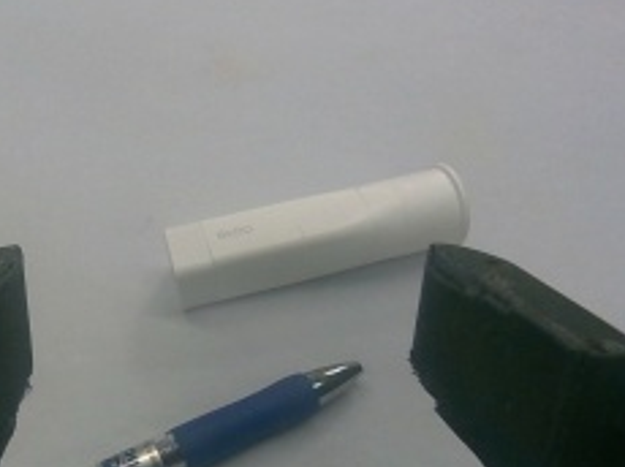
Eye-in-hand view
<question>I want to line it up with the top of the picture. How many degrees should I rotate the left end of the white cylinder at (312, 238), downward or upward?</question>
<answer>Turn it 14 degrees upward.</answer>
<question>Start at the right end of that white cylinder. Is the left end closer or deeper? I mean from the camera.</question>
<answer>Closer.</answer>
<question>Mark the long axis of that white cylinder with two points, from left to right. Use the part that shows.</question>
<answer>(175, 274) and (465, 199)</answer>
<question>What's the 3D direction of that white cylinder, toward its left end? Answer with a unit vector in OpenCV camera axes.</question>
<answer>x=-0.94, y=0.24, z=-0.24</answer>
